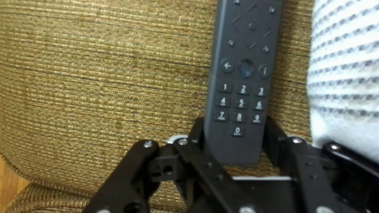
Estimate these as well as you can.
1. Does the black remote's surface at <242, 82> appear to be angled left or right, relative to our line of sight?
Right
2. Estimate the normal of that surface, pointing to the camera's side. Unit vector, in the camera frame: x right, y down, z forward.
x=0.11, y=0.11, z=-0.99
